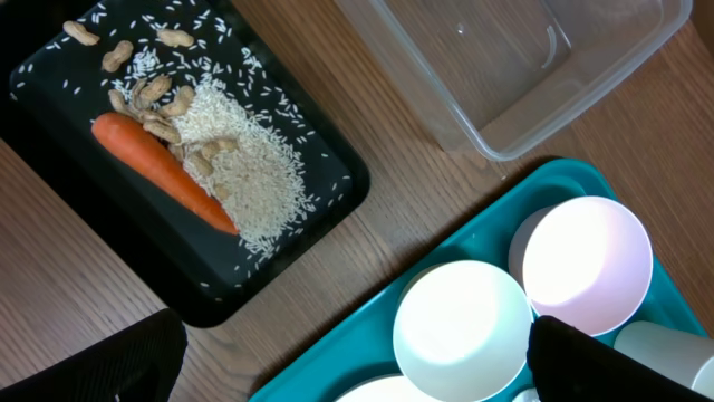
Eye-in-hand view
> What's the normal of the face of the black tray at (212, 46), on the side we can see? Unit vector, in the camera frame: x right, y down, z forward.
x=0.11, y=0.06, z=-0.99
